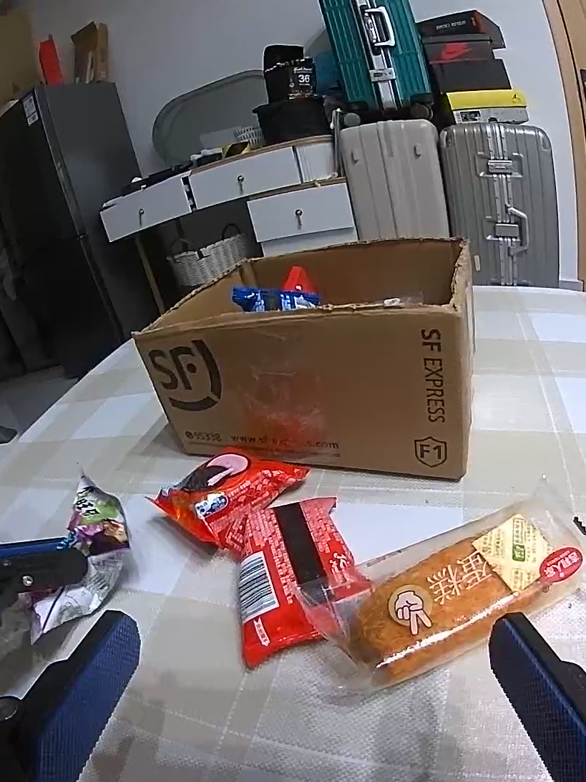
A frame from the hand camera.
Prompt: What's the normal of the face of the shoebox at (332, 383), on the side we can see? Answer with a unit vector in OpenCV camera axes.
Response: x=-0.41, y=0.52, z=-0.75

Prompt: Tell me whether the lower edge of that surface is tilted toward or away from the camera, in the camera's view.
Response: away from the camera

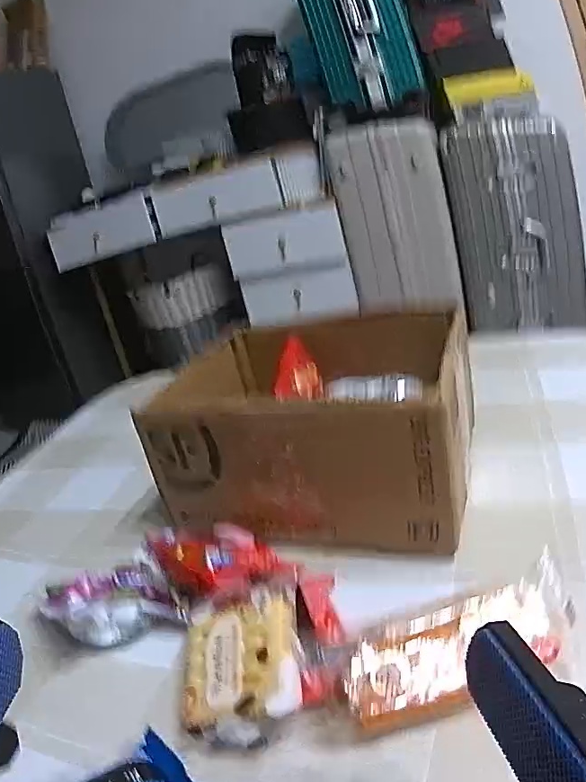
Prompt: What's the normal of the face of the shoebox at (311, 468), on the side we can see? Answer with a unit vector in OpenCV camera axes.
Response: x=-0.38, y=0.43, z=-0.82

